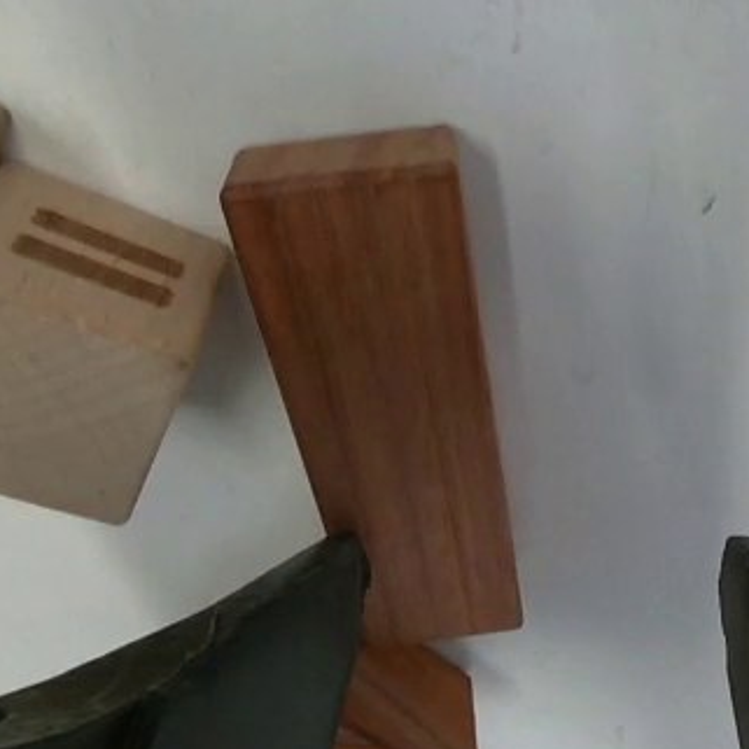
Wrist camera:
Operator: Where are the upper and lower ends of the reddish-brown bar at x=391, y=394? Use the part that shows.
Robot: x=316, y=134 and x=464, y=641
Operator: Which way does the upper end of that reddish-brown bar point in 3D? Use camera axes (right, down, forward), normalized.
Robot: (-0.24, -0.81, -0.53)
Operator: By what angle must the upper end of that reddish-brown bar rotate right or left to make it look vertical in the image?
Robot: turn it 16 degrees right
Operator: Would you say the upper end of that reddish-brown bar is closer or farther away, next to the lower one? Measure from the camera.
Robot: closer
